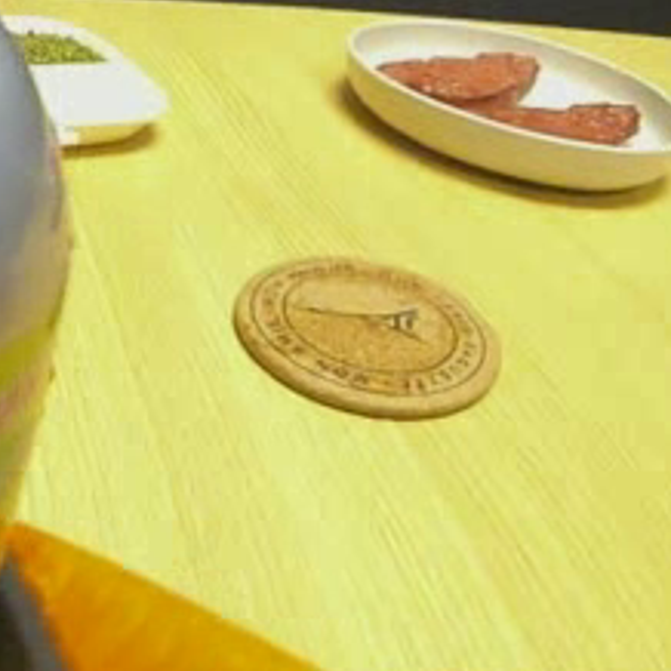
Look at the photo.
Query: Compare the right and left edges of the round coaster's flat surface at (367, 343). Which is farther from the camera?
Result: right
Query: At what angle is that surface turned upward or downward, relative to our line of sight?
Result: up by 55°
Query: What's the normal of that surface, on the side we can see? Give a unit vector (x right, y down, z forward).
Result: (0.26, -0.79, -0.55)
